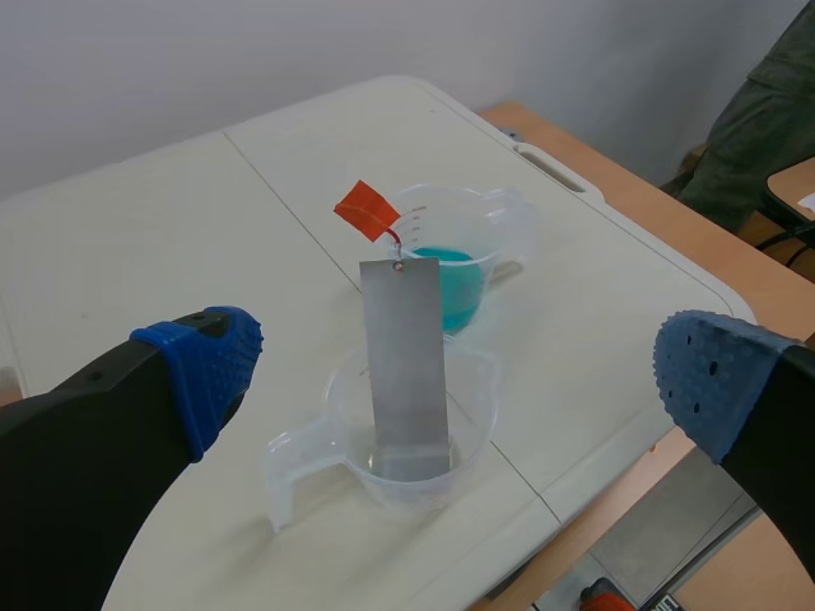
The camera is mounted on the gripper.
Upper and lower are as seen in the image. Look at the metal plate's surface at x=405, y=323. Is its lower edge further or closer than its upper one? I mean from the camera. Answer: Further.
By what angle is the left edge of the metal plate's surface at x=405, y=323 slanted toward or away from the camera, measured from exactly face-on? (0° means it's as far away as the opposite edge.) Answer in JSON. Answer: {"direction": "toward", "degrees": 3}
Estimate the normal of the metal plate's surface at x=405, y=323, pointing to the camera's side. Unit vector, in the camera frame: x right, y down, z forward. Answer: (0.06, 0.21, -0.98)
